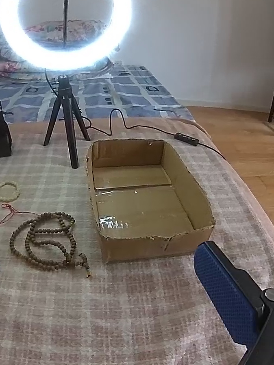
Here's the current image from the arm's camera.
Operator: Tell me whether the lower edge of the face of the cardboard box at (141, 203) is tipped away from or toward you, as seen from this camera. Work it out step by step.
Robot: Normal (right, down, forward): [0.07, -0.80, -0.60]
Result: Toward
